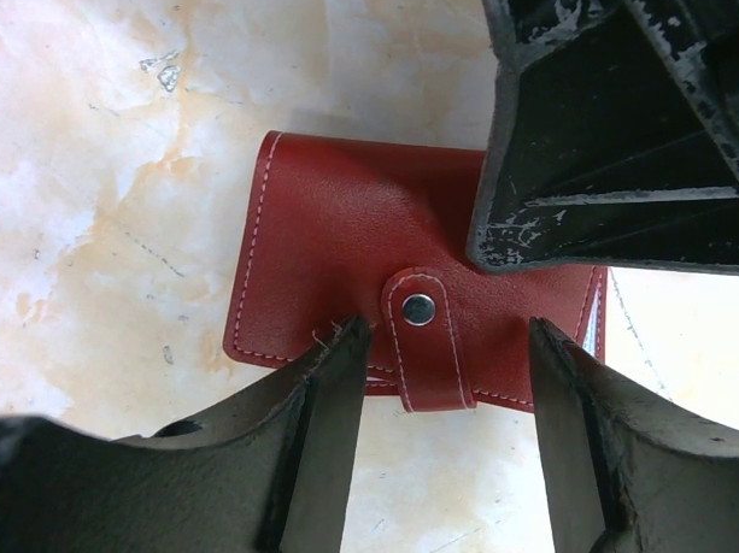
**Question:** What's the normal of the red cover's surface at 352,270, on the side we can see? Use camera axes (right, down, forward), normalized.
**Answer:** x=-0.07, y=0.13, z=-0.99

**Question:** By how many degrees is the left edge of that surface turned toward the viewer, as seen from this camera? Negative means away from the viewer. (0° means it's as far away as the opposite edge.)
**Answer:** -6

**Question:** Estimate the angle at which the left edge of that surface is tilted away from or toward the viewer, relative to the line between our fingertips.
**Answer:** toward the viewer by 4°

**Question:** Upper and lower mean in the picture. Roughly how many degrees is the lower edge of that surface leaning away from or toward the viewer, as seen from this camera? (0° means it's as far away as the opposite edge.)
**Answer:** away from the viewer by 7°

